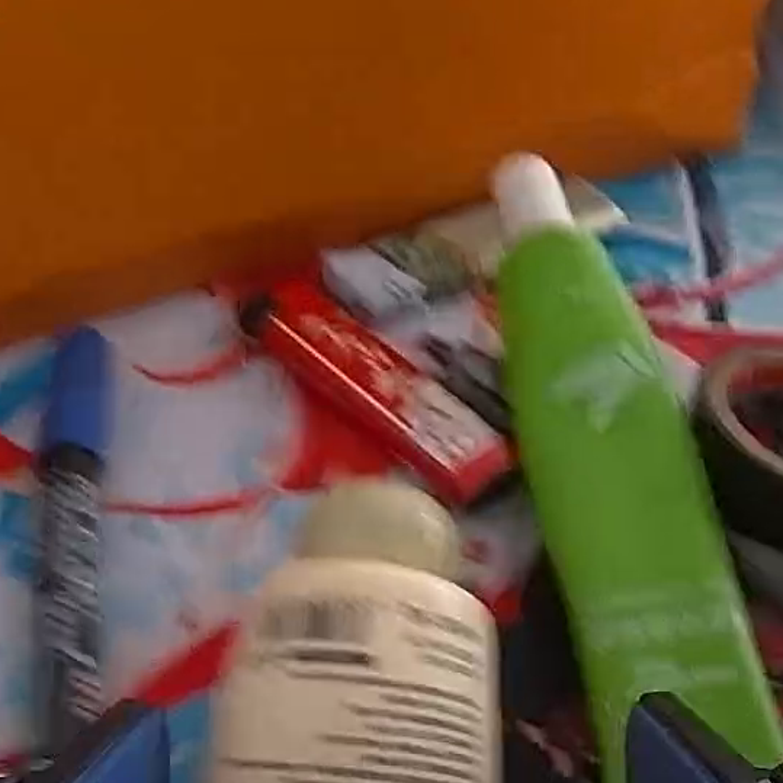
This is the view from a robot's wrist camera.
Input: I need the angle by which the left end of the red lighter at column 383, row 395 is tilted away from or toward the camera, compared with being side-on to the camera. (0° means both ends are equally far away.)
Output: 33° away
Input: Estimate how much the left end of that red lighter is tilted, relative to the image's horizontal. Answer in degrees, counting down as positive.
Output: -38
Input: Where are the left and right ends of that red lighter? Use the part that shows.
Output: column 266, row 302 and column 499, row 488
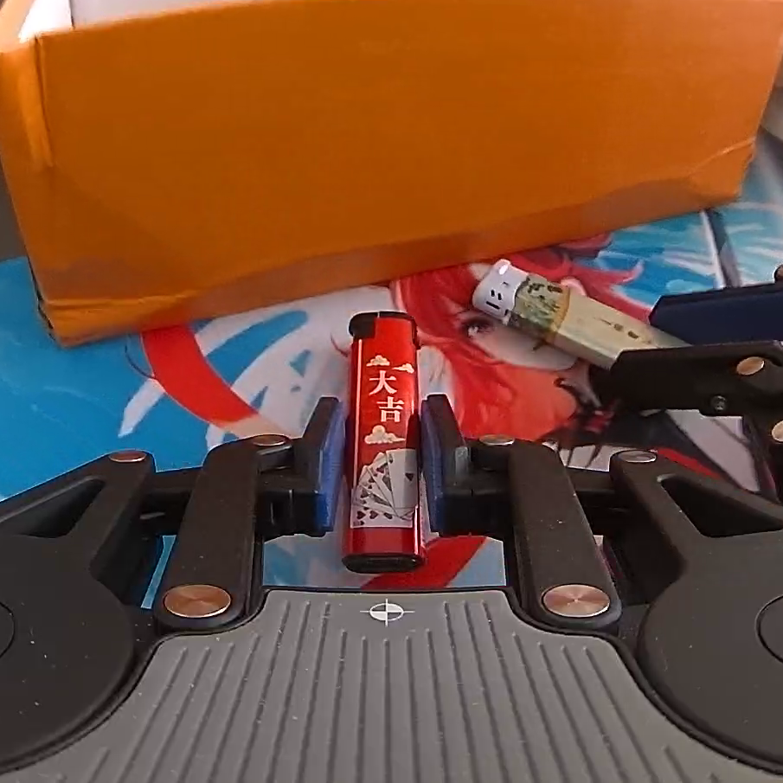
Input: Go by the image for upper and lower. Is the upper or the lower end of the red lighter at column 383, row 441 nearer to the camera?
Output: Lower
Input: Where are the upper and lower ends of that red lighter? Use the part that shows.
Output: column 388, row 310 and column 377, row 572
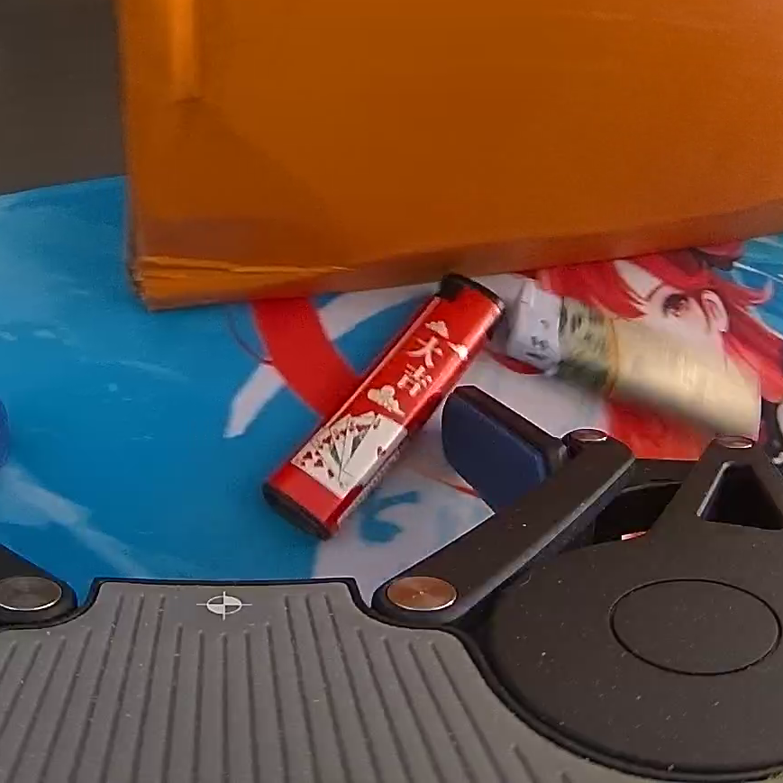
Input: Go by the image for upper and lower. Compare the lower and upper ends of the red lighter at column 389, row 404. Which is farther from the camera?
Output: Upper
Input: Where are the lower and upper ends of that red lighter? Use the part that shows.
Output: column 289, row 519 and column 482, row 284
